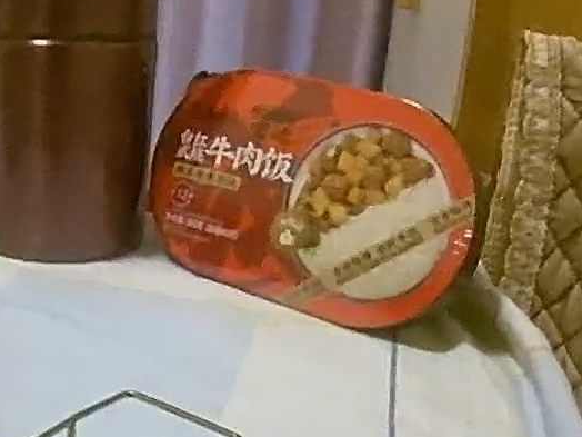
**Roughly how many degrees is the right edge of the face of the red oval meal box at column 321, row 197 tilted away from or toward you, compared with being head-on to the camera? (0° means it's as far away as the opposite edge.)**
25° toward me

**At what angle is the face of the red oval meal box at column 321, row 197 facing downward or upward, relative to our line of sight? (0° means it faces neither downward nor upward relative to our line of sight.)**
9° upward

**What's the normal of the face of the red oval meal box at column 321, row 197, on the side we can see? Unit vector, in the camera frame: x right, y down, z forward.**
x=-0.45, y=-0.12, z=-0.89

